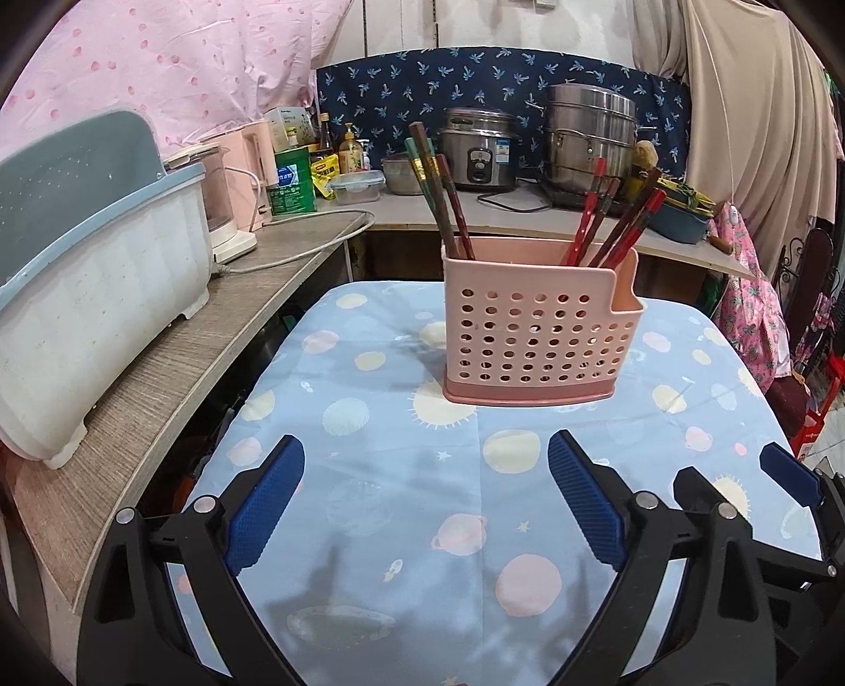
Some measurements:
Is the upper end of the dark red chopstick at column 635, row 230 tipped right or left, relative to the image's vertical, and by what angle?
35 deg right.
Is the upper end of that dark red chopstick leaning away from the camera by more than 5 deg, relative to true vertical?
Yes.
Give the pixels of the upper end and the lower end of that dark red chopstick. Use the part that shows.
column 663, row 190 and column 605, row 270
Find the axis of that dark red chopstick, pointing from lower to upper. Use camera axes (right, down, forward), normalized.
x=0.43, y=-0.69, z=-0.58
